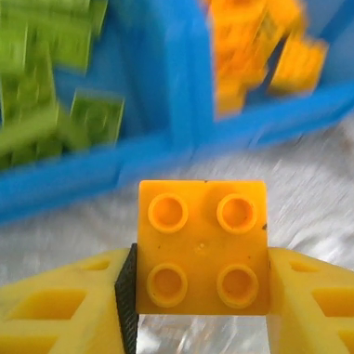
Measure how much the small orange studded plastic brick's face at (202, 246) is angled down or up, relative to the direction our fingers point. 37 degrees up
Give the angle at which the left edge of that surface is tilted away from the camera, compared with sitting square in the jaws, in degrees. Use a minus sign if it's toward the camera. -1
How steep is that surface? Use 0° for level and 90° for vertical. 16 degrees
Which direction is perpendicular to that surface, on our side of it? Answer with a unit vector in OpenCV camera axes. (-0.04, -0.07, -1.00)
